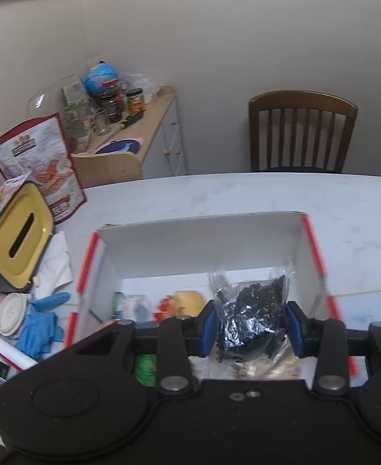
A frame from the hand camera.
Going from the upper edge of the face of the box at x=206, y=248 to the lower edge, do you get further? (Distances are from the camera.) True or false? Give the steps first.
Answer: Normal (right, down, forward): [-0.05, 0.69, -0.73]
Result: true
